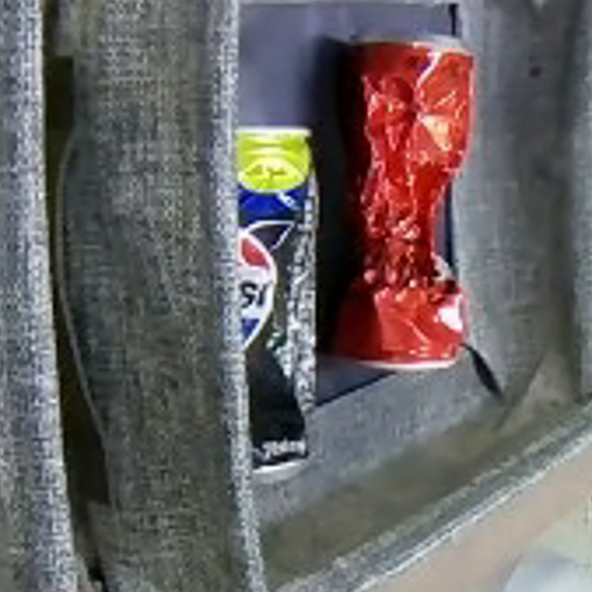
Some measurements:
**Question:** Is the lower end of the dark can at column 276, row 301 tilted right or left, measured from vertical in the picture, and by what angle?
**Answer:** 1 degree right.

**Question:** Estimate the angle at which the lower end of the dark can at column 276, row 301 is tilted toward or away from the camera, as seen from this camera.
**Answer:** 14 degrees away from the camera.

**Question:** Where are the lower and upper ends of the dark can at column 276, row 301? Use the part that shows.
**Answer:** column 281, row 473 and column 276, row 130

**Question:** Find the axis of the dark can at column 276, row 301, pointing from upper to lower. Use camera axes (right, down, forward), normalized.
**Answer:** [0.02, 0.97, 0.24]

